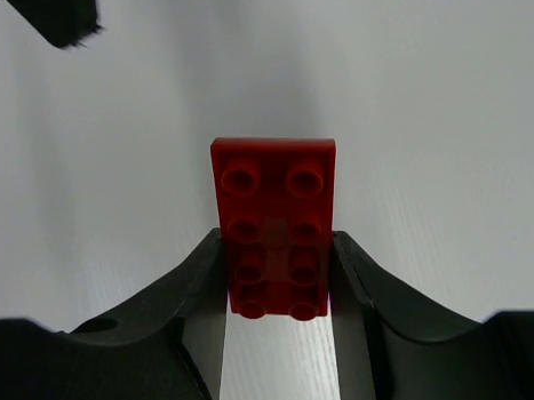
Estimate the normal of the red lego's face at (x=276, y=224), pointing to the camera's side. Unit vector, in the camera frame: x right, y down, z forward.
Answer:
[-0.06, 0.57, -0.82]
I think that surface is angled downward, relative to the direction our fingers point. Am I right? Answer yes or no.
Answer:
No.
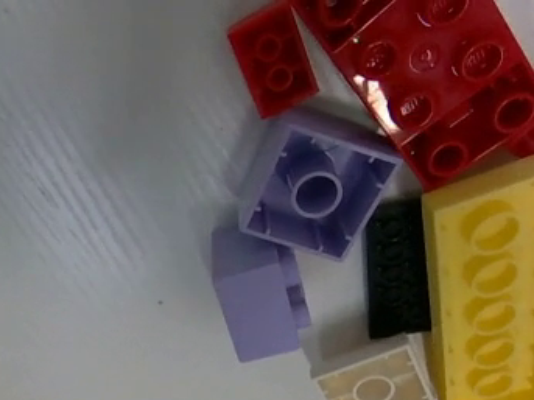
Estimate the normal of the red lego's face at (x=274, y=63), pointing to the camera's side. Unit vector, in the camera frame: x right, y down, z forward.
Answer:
[0.04, 0.38, -0.92]
